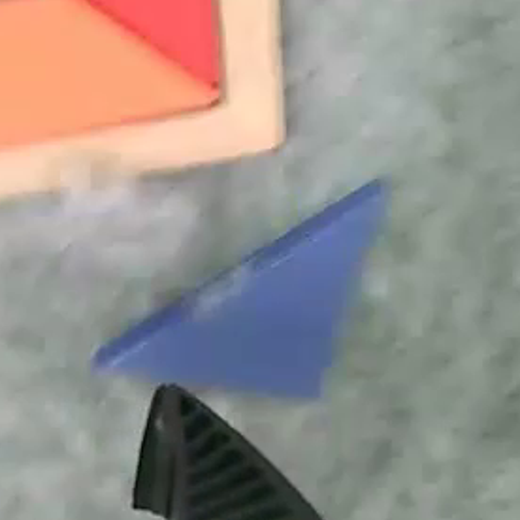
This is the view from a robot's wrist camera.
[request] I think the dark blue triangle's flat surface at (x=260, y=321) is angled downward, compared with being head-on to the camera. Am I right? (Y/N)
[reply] Y
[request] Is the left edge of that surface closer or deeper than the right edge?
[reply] closer
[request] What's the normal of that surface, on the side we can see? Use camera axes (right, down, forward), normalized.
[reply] x=0.25, y=0.42, z=-0.87
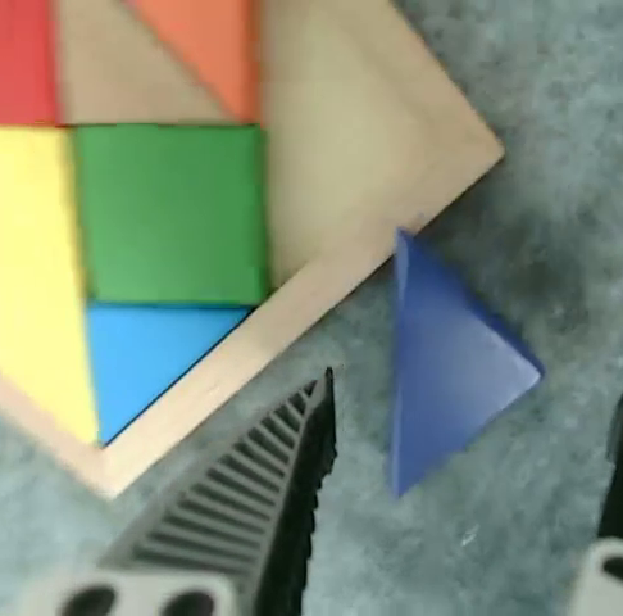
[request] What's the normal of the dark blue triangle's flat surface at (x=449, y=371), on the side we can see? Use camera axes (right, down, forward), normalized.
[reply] x=-0.20, y=0.32, z=-0.93
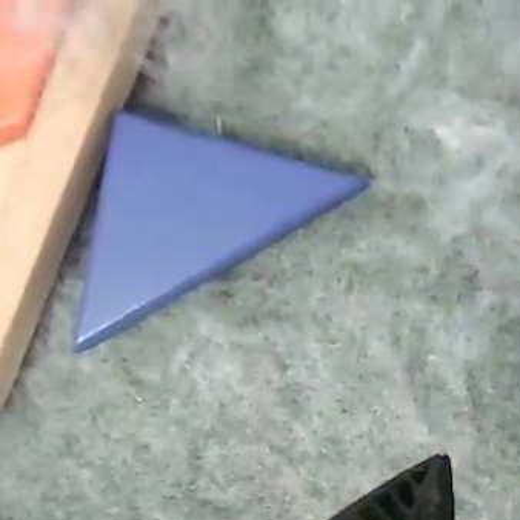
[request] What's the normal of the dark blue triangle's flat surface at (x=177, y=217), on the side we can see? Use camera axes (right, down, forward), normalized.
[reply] x=-0.26, y=0.05, z=-0.96
